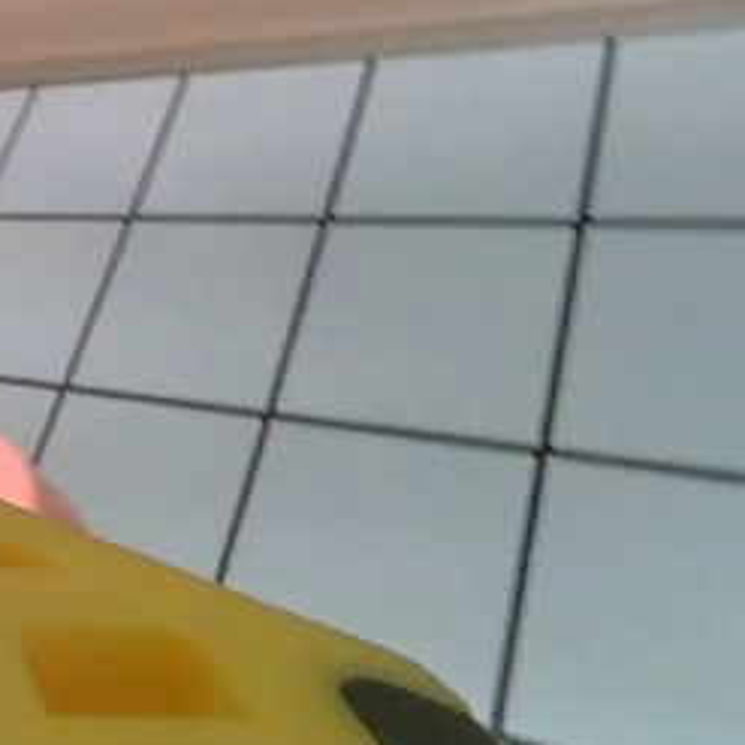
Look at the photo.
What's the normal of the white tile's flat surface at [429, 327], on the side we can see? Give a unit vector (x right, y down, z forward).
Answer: (-0.28, -0.51, -0.81)
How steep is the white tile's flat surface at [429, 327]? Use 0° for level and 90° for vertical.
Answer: 0°
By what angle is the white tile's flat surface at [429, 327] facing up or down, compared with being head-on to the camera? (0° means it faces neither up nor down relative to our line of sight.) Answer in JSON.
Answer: {"direction": "up", "degrees": 34}
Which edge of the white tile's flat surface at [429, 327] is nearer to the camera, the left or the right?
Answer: the right edge
